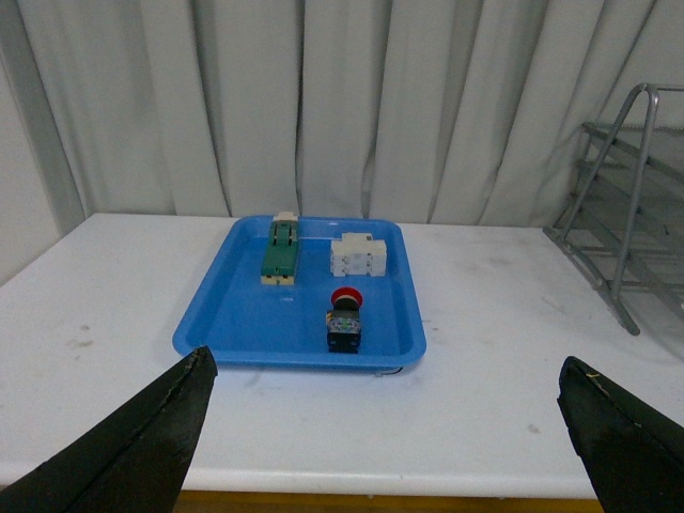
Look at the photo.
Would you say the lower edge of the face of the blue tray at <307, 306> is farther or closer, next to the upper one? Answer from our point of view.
closer
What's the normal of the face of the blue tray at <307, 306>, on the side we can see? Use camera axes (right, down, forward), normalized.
x=0.03, y=-0.85, z=-0.52
